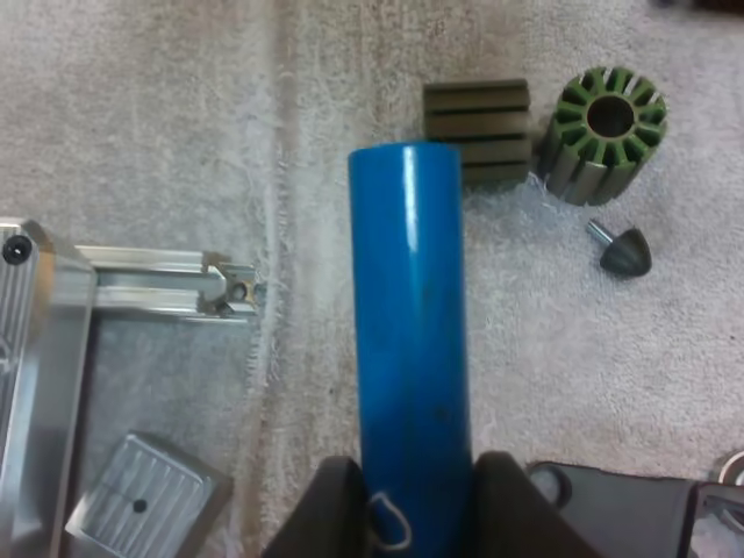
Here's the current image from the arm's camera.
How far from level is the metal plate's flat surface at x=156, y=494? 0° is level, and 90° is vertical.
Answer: 1 degree.
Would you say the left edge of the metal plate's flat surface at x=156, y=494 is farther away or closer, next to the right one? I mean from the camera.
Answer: Farther away.
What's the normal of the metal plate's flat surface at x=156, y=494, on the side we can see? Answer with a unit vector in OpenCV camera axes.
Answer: x=-0.08, y=-0.23, z=-0.97
